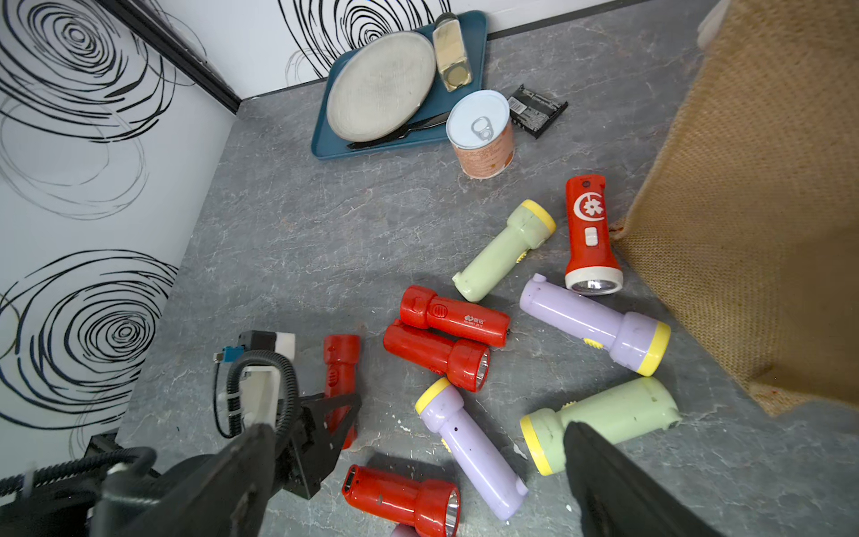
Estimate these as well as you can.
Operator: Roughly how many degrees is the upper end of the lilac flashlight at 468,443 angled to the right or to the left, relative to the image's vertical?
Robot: 36 deg left
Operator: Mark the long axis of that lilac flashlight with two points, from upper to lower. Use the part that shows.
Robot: 428,388 and 517,510
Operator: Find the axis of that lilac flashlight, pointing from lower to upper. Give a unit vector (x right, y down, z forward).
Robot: [-0.64, -0.67, 0.38]
